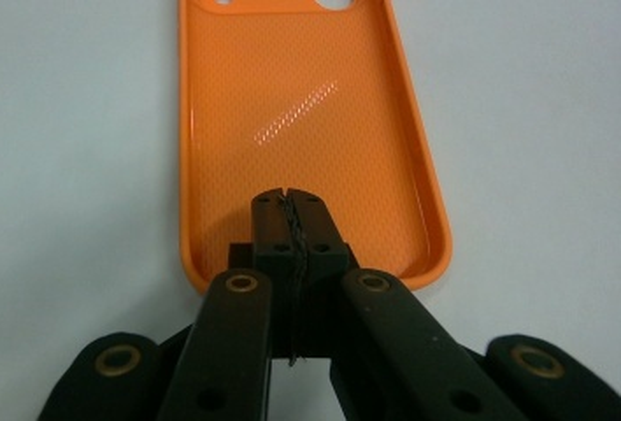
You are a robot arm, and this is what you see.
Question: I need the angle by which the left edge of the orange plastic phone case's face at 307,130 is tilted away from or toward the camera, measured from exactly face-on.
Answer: Toward the camera by 11 degrees

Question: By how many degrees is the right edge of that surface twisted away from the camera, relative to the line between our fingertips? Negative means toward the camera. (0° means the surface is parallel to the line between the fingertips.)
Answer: 2

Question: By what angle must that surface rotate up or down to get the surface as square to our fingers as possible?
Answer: Turn it down by 38 degrees

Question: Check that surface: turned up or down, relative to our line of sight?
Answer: Up

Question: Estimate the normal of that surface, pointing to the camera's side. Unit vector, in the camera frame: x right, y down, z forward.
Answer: (0.18, -0.35, -0.92)

